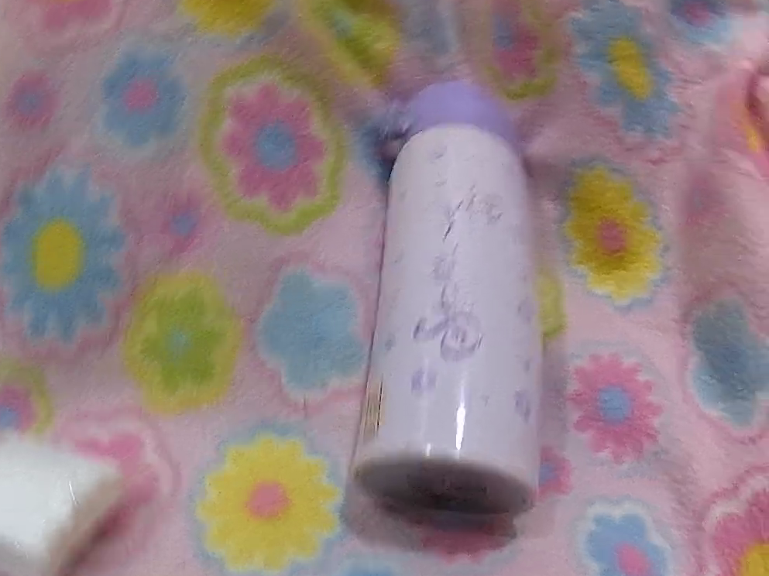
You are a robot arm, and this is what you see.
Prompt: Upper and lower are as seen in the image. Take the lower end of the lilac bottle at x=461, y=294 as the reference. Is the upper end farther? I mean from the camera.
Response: yes

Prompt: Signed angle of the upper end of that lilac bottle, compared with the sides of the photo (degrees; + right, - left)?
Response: 3

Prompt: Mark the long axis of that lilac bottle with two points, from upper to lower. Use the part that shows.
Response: x=459, y=81 and x=437, y=508

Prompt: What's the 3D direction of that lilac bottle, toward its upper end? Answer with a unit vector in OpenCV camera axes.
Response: (0.13, -0.79, 0.59)

